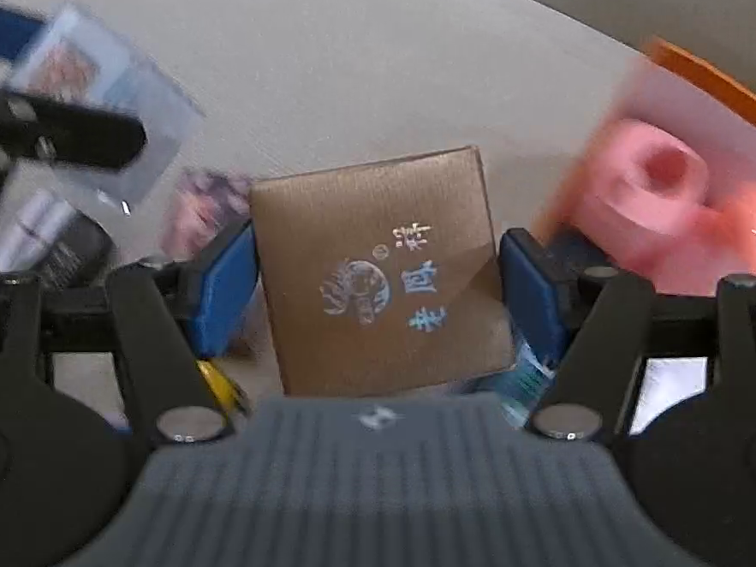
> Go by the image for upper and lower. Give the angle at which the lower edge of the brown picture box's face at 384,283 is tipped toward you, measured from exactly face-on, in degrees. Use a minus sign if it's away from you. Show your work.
Normal (right, down, forward): [0.01, 0.08, -1.00]
Result: -5
